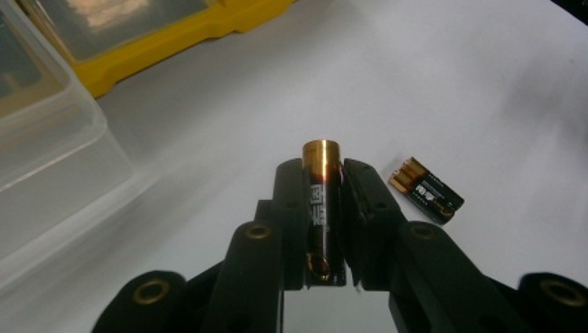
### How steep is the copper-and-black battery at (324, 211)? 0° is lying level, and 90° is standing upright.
4 deg

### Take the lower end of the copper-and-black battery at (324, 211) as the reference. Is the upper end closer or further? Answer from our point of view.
further

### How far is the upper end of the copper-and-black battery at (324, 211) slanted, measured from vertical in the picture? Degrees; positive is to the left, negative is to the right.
0

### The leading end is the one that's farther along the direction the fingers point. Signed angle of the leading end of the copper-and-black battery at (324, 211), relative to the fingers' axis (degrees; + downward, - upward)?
-42

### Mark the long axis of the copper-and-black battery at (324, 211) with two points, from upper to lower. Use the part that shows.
(323, 140) and (325, 286)

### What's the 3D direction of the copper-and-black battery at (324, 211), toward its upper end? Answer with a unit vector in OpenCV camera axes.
(0.04, -0.87, 0.49)

